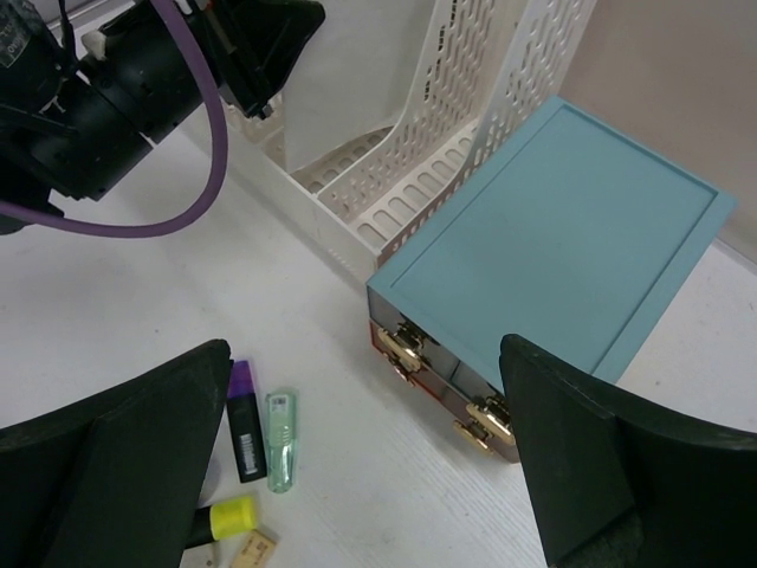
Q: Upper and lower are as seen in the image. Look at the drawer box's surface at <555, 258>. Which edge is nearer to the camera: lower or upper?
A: lower
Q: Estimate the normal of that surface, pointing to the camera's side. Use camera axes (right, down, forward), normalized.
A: [-0.02, -0.41, -0.91]
